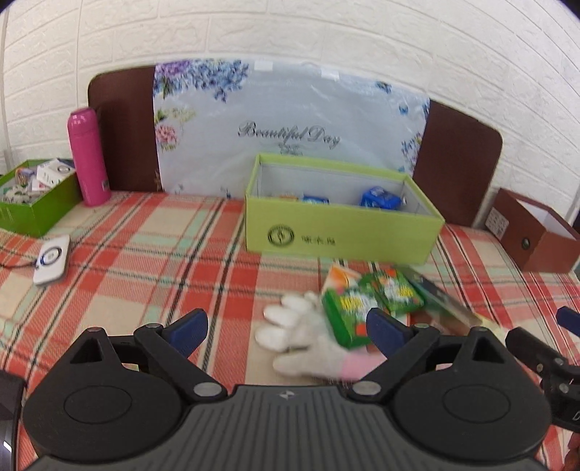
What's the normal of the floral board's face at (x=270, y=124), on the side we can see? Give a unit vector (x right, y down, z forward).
[0.01, 0.57, -0.82]
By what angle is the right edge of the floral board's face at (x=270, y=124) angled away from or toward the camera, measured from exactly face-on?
3° toward the camera
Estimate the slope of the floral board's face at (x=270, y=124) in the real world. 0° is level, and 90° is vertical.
88°
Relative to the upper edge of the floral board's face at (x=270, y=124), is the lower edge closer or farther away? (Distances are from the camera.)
farther away
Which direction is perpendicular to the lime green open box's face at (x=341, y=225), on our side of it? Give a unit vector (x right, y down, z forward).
[0.00, 0.61, -0.79]
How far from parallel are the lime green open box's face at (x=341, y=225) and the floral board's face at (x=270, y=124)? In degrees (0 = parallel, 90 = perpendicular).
3°
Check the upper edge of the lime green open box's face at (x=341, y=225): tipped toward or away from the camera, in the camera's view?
toward the camera
